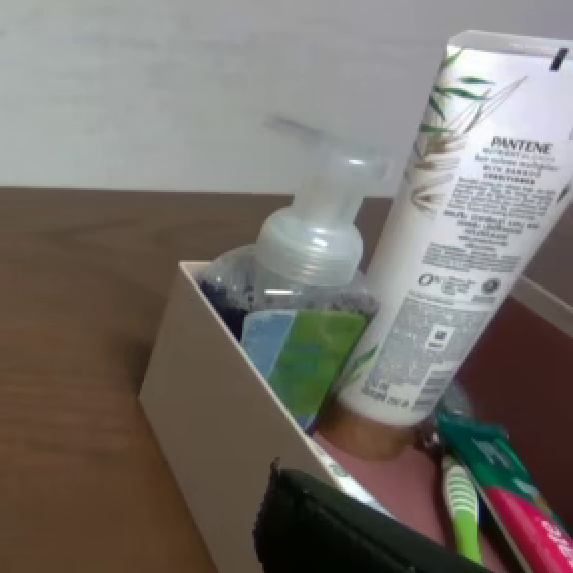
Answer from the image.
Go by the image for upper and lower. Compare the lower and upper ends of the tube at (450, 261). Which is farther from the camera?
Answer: Lower.
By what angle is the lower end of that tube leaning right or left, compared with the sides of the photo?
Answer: 23 degrees left.
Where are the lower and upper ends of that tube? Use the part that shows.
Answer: (368, 458) and (547, 35)
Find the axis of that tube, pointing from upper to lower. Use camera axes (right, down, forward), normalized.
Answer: [-0.25, 0.90, 0.36]
